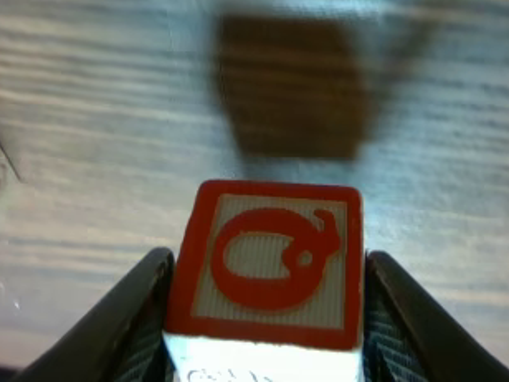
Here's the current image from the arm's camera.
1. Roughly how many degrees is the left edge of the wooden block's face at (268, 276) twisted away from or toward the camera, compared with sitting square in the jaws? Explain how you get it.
Normal (right, down, forward): [-0.09, -0.48, -0.87]
Line between the fingertips: [1.00, 0.01, -0.03]
Result: away by 4°
